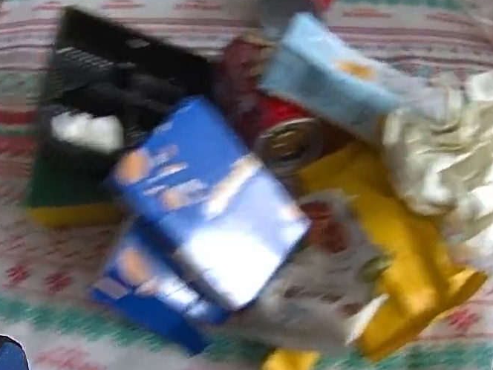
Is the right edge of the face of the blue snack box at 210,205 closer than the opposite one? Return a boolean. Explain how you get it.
Normal (right, down, forward): x=0.46, y=-0.13, z=-0.88
Result: False

